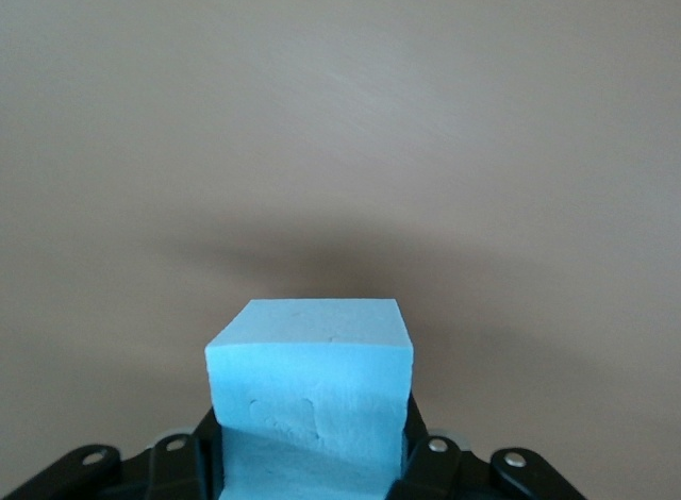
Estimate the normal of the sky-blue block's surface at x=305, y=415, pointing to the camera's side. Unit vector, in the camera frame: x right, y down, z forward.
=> (0.00, 0.18, -0.98)
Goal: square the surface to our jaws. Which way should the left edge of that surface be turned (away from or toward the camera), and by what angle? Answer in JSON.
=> {"turn": "none", "degrees": 0}
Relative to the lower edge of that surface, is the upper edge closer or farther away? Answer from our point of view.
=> closer
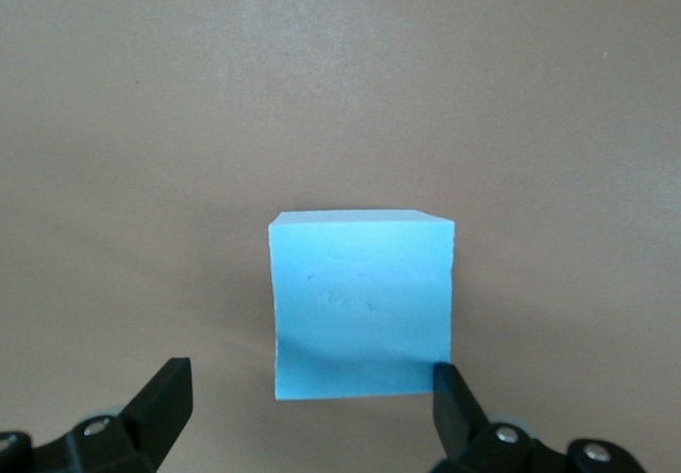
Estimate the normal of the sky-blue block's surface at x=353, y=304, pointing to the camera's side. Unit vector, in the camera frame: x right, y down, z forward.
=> (0.08, 0.15, -0.98)
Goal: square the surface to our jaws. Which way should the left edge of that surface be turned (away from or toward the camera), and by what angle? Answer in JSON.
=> {"turn": "away", "degrees": 5}
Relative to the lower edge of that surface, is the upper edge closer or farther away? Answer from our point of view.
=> closer
